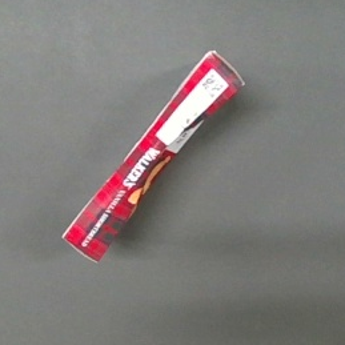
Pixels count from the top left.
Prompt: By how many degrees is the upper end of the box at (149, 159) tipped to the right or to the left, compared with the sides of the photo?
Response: 39 deg right.

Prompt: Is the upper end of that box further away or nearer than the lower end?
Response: Nearer.

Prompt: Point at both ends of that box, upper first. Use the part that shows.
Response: (227, 62) and (76, 250)

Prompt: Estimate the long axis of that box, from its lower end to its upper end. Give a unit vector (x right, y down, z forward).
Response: x=0.64, y=-0.76, z=-0.13

